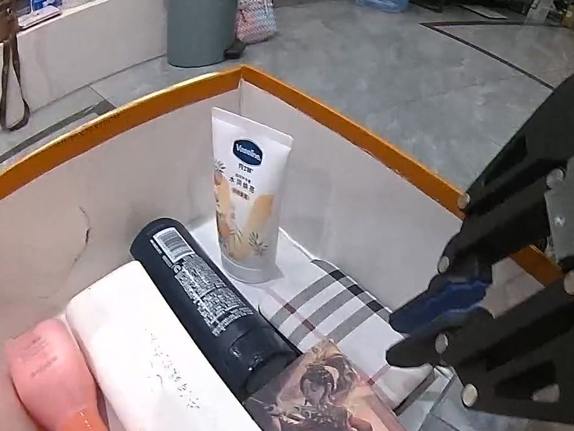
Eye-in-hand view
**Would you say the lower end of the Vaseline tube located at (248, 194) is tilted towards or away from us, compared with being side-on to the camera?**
away from us

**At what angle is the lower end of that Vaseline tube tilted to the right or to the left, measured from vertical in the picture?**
to the left by 2°

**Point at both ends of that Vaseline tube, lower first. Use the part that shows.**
(247, 284) and (254, 105)

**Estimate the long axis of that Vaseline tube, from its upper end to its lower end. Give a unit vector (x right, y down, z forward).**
[-0.06, 0.85, 0.53]

